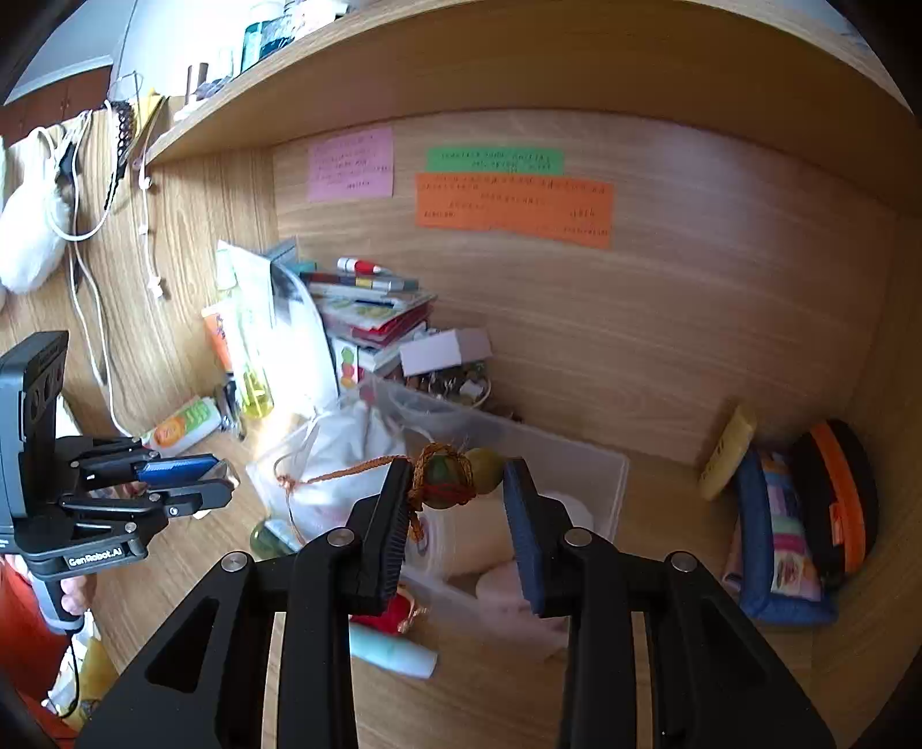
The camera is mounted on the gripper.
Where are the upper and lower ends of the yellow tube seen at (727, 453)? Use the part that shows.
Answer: (748, 407) and (702, 498)
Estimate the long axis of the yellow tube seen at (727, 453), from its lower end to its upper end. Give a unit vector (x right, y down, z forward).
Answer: [0.02, -0.88, -0.47]
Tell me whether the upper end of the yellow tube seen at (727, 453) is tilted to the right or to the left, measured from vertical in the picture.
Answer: to the right
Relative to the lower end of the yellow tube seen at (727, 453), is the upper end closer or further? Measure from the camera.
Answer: closer
